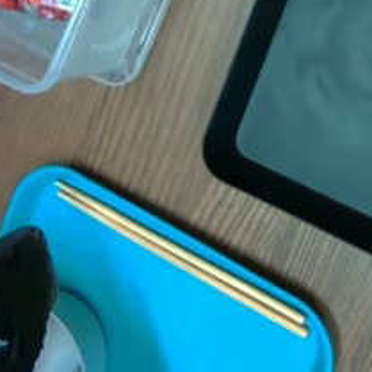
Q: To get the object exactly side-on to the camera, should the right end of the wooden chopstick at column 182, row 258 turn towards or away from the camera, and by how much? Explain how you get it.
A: Ends: right column 309, row 329; left column 53, row 186
Axis, left to right (right, down, forward): x=0.83, y=0.45, z=-0.33
Result: Turn it 17° away from the camera.
